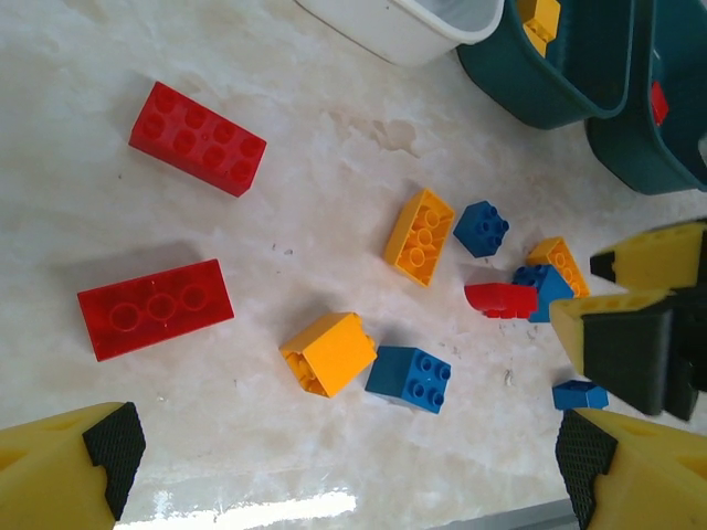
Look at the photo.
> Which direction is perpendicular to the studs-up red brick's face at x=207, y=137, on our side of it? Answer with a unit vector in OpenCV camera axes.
[0.55, -0.07, -0.83]
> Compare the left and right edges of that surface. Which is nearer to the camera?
the left edge
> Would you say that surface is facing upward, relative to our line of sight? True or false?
true
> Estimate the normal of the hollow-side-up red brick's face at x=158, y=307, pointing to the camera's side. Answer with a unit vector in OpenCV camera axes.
[0.56, -0.10, -0.82]
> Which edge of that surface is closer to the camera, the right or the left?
the left edge
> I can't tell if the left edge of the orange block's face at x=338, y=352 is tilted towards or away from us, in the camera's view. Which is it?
towards us
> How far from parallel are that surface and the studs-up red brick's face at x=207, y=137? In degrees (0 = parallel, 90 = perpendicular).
4 degrees
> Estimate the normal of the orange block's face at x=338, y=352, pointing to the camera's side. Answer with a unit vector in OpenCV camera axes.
[0.53, -0.13, -0.84]
